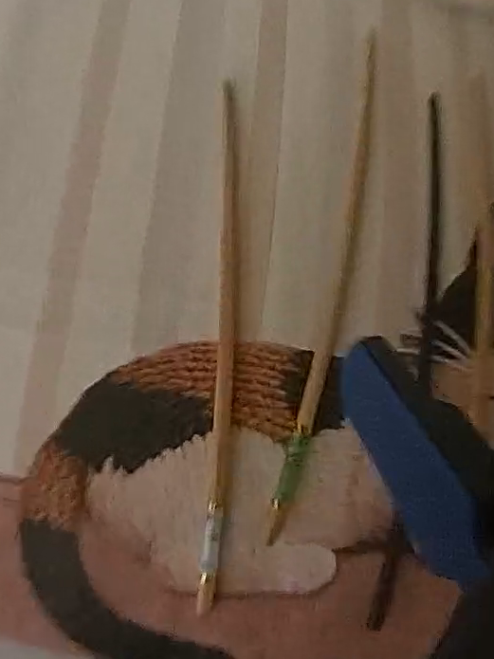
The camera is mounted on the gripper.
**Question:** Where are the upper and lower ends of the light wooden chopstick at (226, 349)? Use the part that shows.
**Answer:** (229, 81) and (205, 614)

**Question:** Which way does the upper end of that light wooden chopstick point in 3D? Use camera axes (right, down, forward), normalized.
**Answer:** x=0.02, y=-1.00, z=0.05

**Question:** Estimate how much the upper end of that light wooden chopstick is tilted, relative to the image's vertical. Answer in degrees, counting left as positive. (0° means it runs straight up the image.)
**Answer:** -3

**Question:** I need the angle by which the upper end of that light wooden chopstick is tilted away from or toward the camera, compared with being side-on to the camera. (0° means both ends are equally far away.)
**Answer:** 1° away

